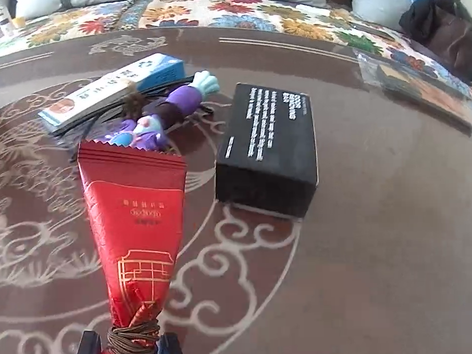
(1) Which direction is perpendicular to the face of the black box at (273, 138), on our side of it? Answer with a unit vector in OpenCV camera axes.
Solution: [0.07, -0.71, -0.70]
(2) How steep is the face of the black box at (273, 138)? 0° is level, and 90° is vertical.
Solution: 1°
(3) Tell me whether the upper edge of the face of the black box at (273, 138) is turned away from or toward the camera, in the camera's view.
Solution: Away from the camera
